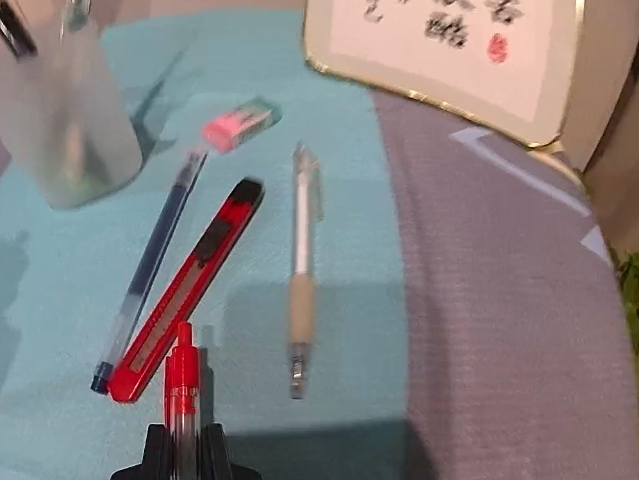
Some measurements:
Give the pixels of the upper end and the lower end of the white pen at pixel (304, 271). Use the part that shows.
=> (306, 144) and (293, 398)
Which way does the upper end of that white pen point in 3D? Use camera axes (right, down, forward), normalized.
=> (0.02, -0.79, 0.62)
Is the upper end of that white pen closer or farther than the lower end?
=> farther
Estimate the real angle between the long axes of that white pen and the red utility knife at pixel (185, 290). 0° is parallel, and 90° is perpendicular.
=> 21 degrees
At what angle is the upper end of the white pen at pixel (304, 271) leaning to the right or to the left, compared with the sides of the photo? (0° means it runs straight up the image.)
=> 3 degrees to the right
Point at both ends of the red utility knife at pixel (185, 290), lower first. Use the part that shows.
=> (115, 401) and (257, 180)
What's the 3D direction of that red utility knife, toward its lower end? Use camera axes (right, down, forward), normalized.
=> (-0.37, 0.73, -0.57)
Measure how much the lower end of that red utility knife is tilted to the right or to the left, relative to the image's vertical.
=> 33 degrees to the left
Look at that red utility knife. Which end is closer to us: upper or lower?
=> the lower end
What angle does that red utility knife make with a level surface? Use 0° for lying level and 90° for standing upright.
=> 1 degree
